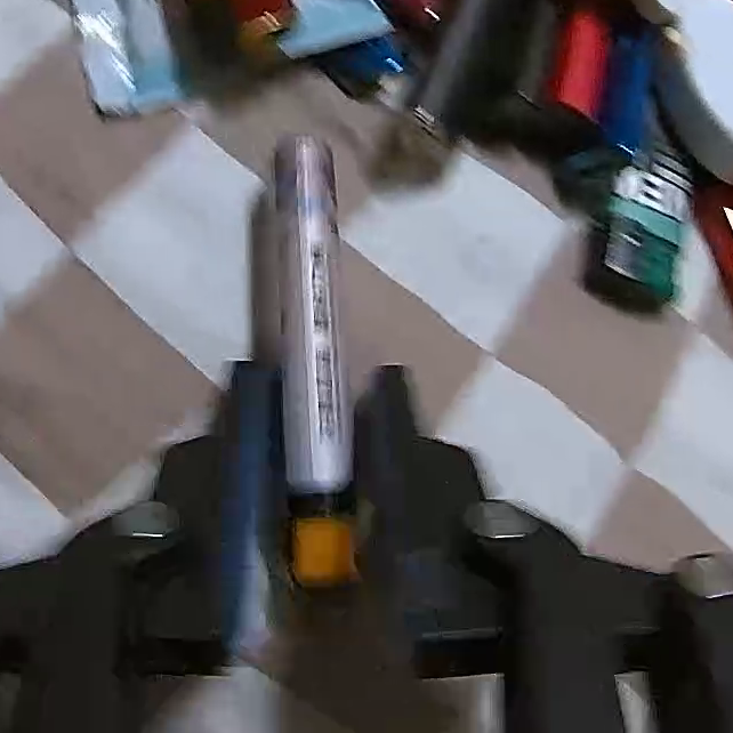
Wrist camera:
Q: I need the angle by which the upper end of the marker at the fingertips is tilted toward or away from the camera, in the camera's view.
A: 16° away
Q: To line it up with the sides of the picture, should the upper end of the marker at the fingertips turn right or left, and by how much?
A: Turn it 3° right
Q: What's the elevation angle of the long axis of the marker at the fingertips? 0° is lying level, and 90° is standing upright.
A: 5°
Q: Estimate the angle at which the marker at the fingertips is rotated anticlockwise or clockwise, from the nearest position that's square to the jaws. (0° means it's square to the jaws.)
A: 4° anticlockwise
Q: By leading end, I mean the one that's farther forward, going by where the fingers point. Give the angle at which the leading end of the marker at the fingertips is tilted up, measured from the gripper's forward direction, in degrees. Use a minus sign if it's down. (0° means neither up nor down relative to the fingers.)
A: 48
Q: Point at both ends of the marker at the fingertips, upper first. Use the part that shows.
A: (302, 134) and (323, 587)
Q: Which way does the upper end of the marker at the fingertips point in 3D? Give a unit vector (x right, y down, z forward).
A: [-0.07, -0.97, 0.24]
